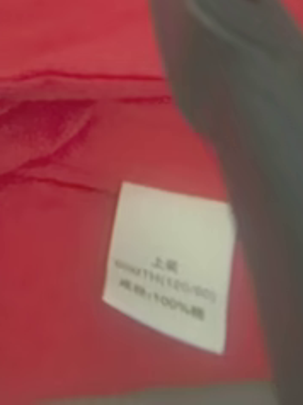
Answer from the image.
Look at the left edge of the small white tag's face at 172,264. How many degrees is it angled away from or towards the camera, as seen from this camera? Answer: 5° towards.
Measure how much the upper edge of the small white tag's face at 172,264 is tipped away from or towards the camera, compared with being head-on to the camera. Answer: 12° away.
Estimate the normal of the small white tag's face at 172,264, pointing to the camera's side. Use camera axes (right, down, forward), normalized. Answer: x=0.07, y=-0.27, z=-0.96
